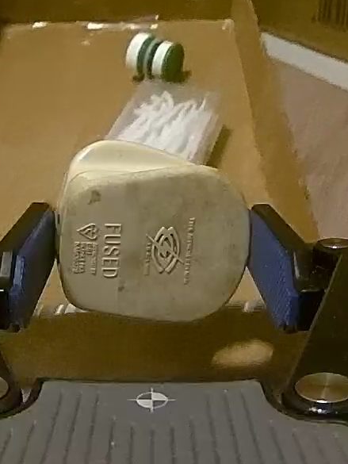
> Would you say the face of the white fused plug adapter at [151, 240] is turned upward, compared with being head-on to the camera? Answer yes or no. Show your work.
Normal (right, down, forward): (0.08, 0.26, -0.96)
Result: No
